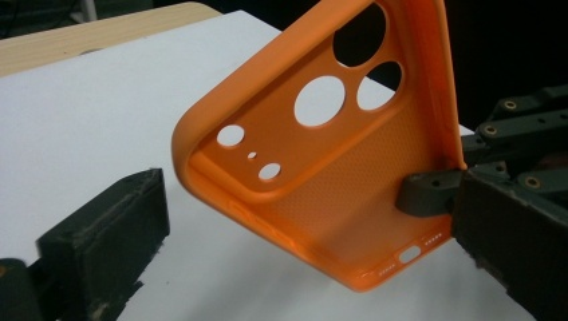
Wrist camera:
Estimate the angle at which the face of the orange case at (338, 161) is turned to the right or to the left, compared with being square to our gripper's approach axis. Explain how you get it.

Normal (right, down, forward): x=0.37, y=0.58, z=-0.72
Fingers: x=0.00, y=-0.30, z=0.95
Result: Right by 23°.

